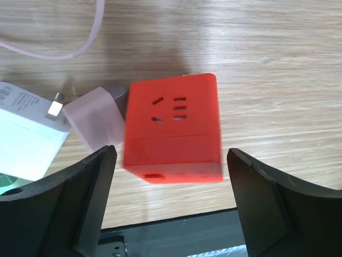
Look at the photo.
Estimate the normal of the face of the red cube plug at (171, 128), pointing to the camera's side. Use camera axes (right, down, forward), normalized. x=-0.23, y=-0.38, z=-0.89
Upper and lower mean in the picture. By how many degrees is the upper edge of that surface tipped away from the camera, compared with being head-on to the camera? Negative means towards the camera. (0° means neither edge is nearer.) 23
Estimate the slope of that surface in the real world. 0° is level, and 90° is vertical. 63°
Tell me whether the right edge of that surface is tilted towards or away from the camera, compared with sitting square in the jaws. towards
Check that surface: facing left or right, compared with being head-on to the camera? left
